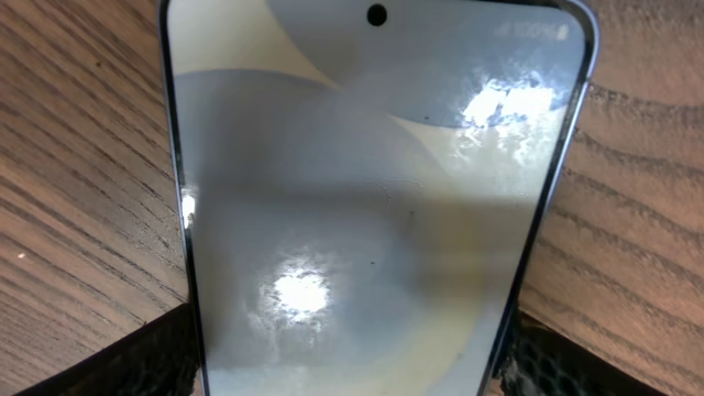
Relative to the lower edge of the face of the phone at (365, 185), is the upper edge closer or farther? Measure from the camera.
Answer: closer
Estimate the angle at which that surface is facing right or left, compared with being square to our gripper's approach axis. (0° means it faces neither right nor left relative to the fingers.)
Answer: 0 degrees
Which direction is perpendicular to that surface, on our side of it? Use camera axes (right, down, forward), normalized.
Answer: (-0.01, 0.36, -0.93)
